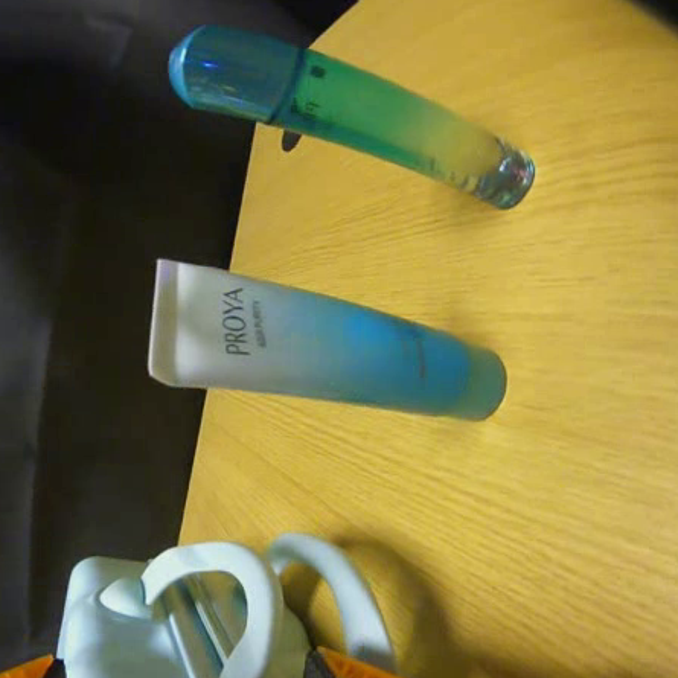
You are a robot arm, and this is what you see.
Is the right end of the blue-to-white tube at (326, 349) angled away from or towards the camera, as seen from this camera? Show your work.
Ends: right (503, 391); left (146, 319)
Axis, left to right (right, down, forward): (0.82, 0.19, 0.54)
Result: away
